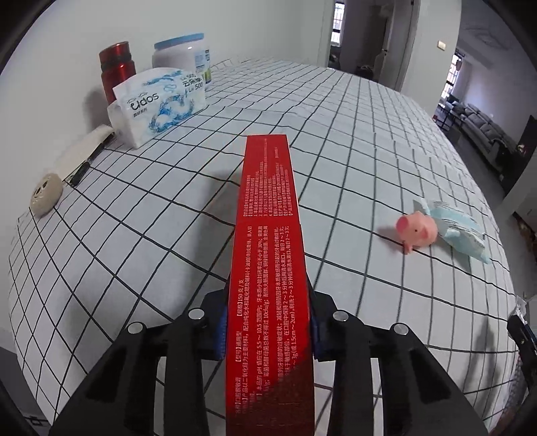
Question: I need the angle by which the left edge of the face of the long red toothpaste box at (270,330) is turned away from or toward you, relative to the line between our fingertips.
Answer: away by 2°

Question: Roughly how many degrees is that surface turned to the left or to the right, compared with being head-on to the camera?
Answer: left by 1°

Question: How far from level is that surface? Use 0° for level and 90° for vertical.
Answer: 7°

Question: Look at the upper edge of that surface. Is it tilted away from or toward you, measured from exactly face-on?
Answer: away

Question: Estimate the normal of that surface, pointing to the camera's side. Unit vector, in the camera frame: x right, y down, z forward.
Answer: (-0.03, -0.69, -0.72)

